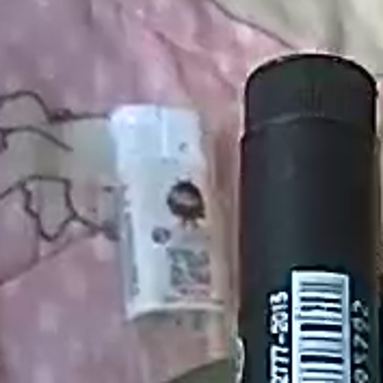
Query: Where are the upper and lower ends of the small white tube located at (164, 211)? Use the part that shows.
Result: (154, 102) and (174, 319)
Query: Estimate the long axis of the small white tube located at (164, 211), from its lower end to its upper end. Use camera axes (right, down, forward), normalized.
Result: x=-0.09, y=-0.82, z=0.56
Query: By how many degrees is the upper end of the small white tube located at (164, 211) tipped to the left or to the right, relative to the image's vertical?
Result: 5 degrees to the left.
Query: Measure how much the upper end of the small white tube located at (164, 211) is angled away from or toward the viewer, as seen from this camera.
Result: 34 degrees away from the viewer.
